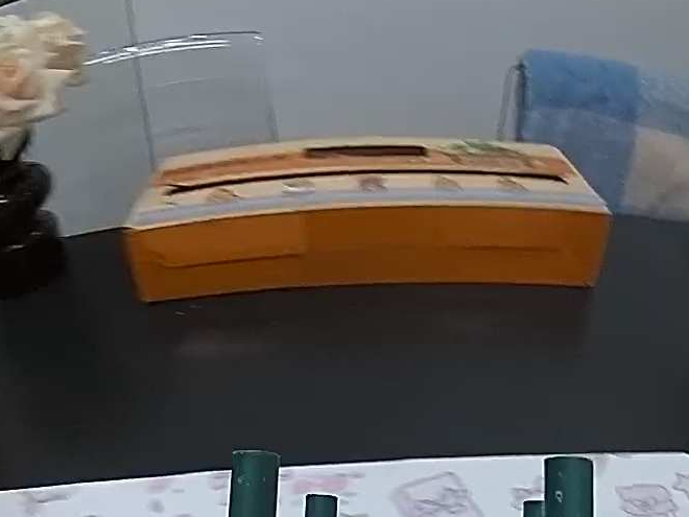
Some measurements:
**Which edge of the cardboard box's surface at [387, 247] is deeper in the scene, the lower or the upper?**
the lower edge

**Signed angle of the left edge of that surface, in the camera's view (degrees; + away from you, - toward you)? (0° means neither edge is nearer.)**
-5

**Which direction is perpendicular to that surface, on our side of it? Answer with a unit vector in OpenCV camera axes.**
[0.03, 0.44, -0.90]

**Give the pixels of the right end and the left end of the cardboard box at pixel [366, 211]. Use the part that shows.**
[607, 224] and [125, 231]

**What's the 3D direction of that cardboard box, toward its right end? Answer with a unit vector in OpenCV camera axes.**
[1.00, -0.02, 0.01]

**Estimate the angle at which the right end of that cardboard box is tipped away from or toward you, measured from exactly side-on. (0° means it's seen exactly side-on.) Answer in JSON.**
{"direction": "away", "degrees": 3}

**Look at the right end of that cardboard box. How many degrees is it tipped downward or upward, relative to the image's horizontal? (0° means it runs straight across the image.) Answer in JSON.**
{"direction": "up", "degrees": 1}

